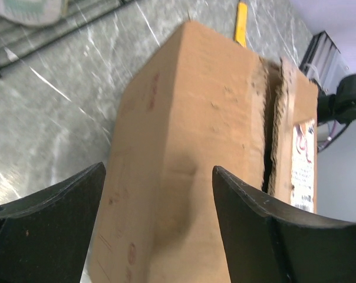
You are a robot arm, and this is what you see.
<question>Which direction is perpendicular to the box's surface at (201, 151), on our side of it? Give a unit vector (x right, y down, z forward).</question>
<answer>[0.47, -0.15, -0.87]</answer>
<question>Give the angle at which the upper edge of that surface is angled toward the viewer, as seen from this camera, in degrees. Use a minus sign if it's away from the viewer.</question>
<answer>-8</answer>
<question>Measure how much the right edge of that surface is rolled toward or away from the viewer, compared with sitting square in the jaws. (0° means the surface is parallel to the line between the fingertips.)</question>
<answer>26° away.</answer>
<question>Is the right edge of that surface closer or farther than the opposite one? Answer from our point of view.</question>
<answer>Farther.</answer>
